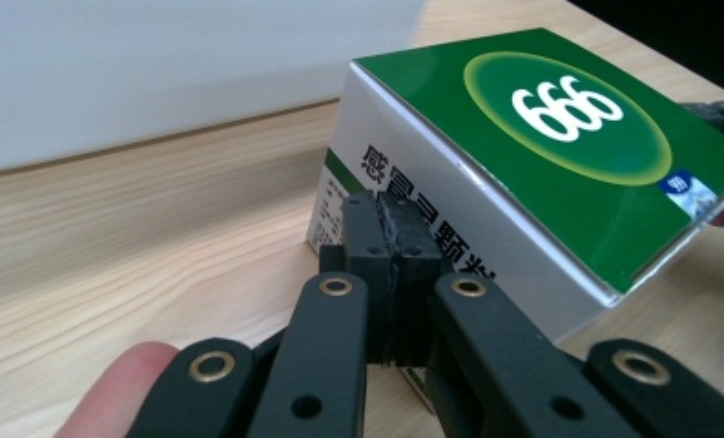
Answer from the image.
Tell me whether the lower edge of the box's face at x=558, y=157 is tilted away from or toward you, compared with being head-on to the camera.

Toward.

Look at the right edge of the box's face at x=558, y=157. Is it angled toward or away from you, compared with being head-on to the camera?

Away.

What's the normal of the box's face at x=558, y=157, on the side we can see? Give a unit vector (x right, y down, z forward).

(0.23, -0.62, -0.75)

